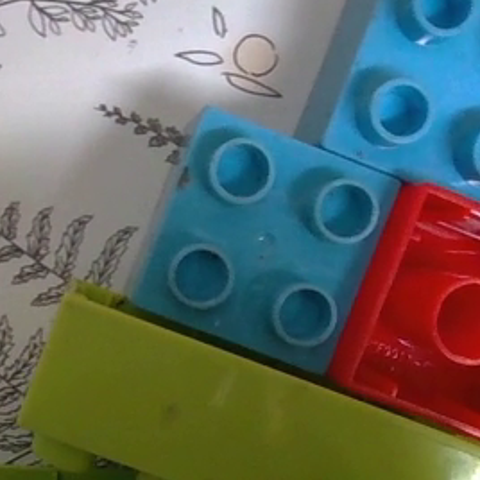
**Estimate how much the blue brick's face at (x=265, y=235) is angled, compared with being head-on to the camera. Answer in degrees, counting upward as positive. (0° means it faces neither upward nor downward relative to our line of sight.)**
2

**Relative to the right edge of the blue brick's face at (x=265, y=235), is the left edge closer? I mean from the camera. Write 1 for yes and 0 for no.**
1

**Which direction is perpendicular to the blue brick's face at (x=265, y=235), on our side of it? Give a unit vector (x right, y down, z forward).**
(0.21, -0.03, -0.98)

